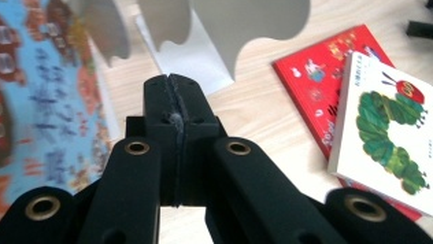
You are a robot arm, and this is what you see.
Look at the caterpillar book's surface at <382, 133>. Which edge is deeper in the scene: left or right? right
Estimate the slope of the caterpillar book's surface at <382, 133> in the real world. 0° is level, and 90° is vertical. 1 deg
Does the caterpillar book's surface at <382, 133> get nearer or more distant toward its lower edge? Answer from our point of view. nearer
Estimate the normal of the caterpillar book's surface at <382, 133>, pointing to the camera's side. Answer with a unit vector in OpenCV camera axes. [0.37, -0.22, -0.90]
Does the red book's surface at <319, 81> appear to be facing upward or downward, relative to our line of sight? up
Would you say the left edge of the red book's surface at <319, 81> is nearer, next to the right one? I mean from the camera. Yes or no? yes
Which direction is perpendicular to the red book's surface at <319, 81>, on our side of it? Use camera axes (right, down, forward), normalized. [0.38, -0.19, -0.91]
